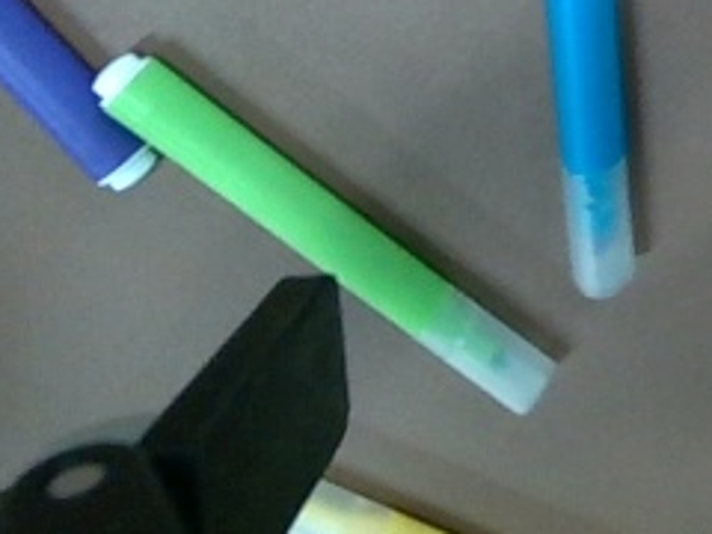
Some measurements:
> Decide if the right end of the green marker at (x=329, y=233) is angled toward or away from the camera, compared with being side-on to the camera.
away from the camera
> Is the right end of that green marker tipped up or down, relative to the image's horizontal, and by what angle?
down by 36°
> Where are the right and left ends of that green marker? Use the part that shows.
(x=543, y=390) and (x=106, y=68)
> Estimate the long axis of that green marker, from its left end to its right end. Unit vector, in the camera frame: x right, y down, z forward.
[0.78, 0.59, 0.22]
